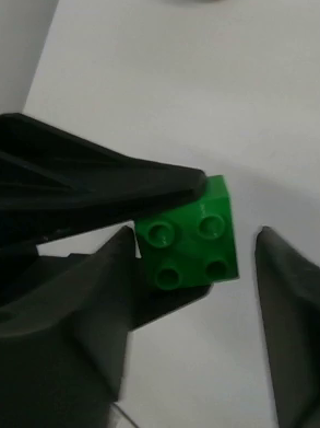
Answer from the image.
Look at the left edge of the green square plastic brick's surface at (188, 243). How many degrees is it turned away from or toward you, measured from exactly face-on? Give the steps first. Normal (right, down, forward): (0.00, 0.34, -0.94)
Result: toward by 4 deg
